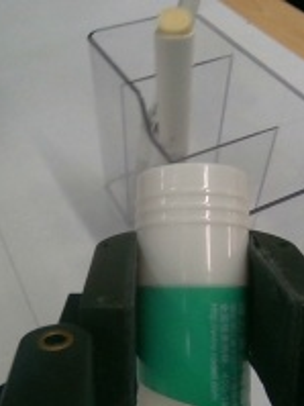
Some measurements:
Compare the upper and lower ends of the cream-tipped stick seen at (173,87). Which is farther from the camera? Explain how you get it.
Ends: lower (173,160); upper (173,7)
Axis, upper to lower (right, down, forward): x=0.04, y=0.55, z=0.83
Result: Lower.
